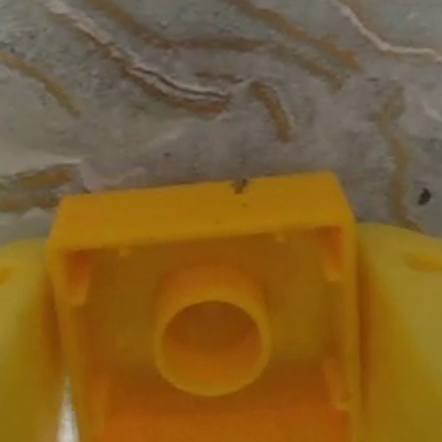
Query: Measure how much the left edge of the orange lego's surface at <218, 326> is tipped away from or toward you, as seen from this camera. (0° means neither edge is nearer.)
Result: Toward by 3°
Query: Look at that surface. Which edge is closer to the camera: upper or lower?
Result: Upper
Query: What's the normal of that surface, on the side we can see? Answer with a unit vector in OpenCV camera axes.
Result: [0.04, 0.47, -0.88]
